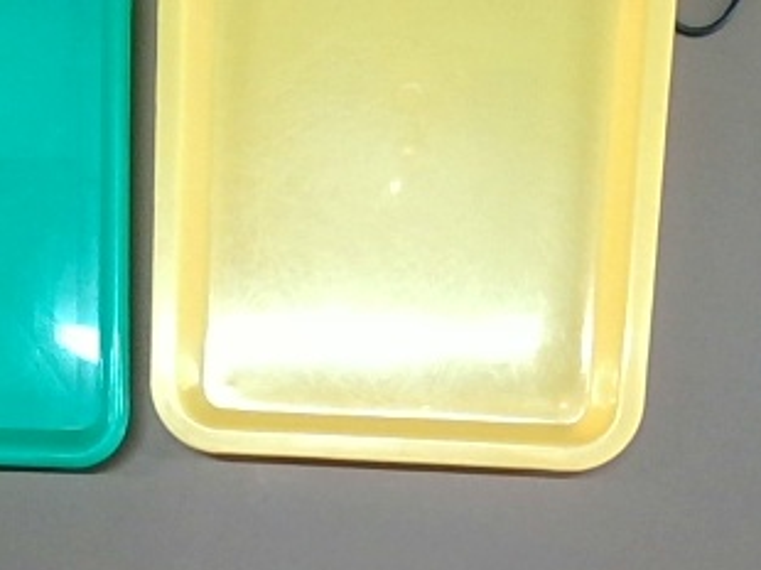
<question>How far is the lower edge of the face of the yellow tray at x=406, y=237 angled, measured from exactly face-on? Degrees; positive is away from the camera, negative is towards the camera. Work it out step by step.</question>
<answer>Normal (right, down, forward): x=0.00, y=-0.18, z=-0.98
Result: -13</answer>
